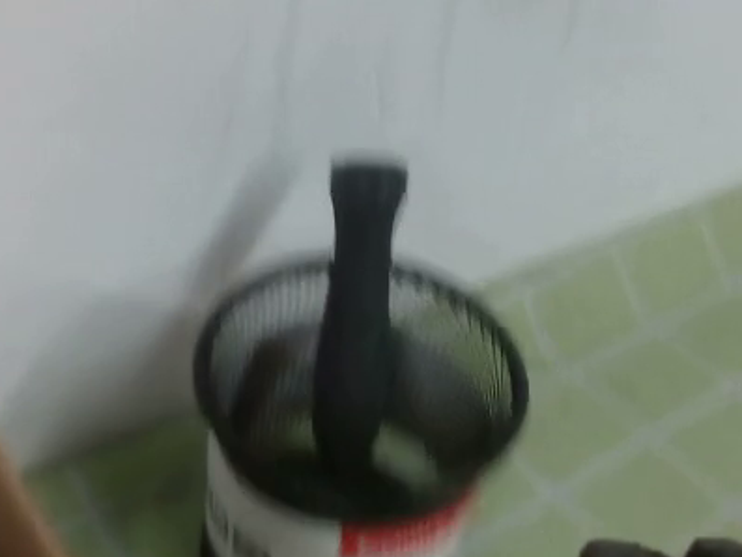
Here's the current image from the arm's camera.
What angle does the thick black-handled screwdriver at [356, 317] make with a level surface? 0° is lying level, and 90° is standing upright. 56 degrees
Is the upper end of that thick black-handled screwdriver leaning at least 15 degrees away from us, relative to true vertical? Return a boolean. true
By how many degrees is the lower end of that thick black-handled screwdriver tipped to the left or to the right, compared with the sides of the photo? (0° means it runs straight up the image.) to the left by 5 degrees
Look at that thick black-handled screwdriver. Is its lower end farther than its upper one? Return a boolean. true
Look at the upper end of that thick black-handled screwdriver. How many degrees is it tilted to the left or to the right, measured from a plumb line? to the left by 4 degrees
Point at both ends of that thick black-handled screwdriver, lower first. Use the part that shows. [343, 470] and [370, 161]
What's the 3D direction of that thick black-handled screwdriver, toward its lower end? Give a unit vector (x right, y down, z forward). x=-0.08, y=0.98, z=0.18
